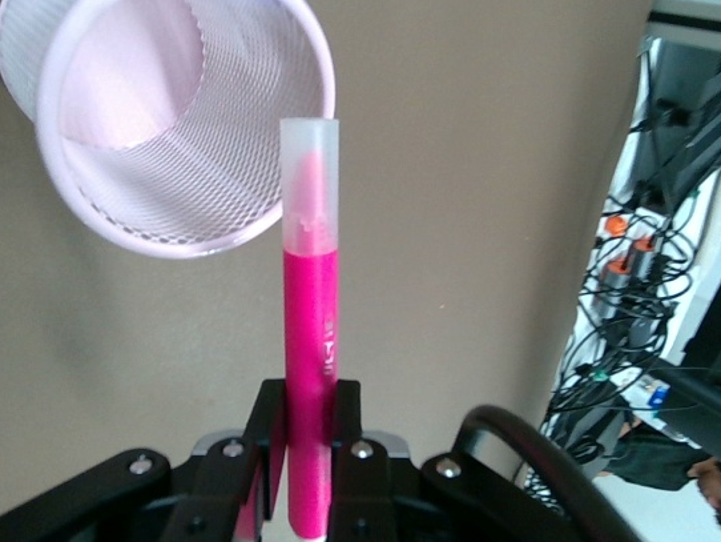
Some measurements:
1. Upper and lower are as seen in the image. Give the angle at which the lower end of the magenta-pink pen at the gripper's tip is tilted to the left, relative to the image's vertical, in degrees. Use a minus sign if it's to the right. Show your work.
Ends: lower (312,539); upper (308,118)
Result: -1
